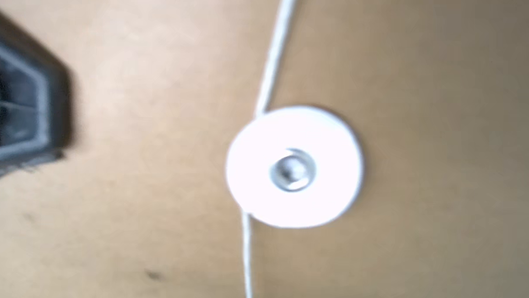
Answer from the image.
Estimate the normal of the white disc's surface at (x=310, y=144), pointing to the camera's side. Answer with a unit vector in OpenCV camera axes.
x=-0.05, y=0.32, z=-0.95
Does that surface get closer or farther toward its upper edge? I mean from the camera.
Closer.
